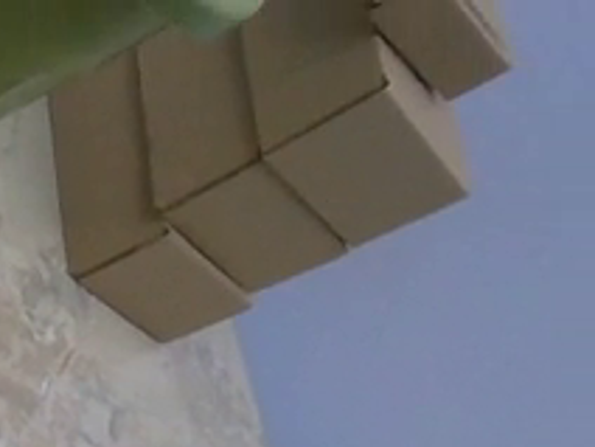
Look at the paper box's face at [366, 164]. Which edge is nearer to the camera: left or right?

Left.

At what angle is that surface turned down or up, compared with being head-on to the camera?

Down by 52°.

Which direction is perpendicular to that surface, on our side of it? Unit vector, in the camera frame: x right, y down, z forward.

(0.10, 0.80, -0.59)

